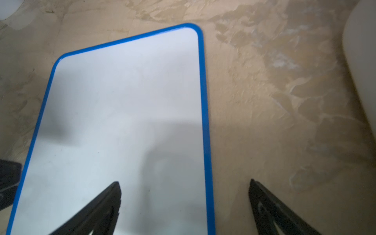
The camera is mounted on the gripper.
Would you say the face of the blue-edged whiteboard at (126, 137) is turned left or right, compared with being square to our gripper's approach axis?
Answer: Left.
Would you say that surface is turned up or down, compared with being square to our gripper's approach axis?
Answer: Up.
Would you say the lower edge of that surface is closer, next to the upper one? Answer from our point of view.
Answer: Yes.
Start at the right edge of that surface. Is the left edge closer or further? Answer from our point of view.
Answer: Further.
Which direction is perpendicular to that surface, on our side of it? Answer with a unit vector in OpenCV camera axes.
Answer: x=-0.21, y=-0.25, z=-0.94
